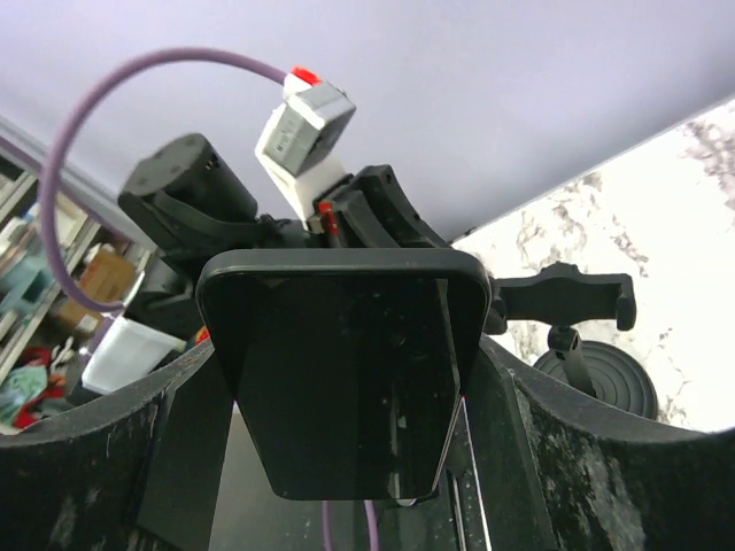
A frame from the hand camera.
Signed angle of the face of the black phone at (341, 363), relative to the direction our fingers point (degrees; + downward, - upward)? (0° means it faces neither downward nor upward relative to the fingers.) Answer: -8
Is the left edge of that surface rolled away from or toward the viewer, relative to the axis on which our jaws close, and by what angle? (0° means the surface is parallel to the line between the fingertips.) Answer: 0°.
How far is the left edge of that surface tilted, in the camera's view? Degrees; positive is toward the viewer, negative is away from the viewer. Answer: -3
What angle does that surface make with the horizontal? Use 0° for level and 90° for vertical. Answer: 86°.
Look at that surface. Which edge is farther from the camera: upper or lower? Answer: The lower edge.
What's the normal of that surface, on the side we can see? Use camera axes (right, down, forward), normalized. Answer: [0.00, 0.67, -0.74]
